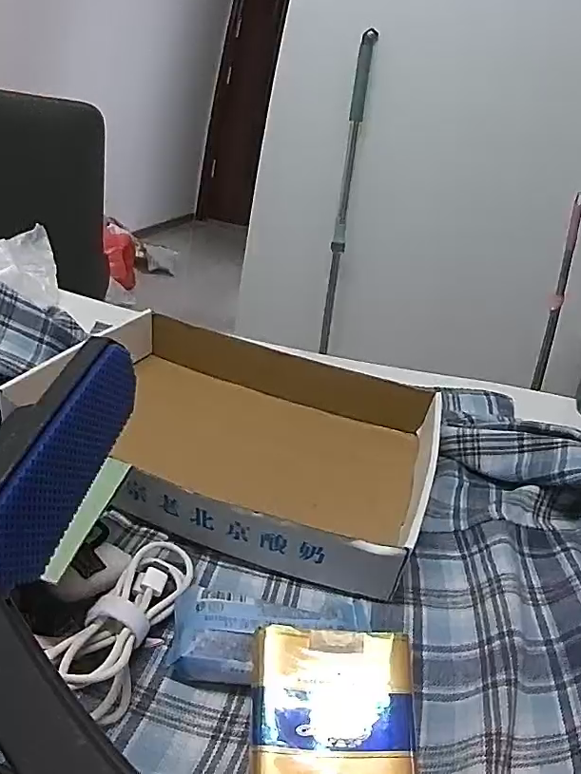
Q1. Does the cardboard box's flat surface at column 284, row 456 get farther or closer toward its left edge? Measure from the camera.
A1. closer

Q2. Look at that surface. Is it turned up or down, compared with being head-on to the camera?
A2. up

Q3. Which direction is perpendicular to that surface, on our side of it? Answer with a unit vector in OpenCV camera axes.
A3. [0.15, -0.87, -0.48]

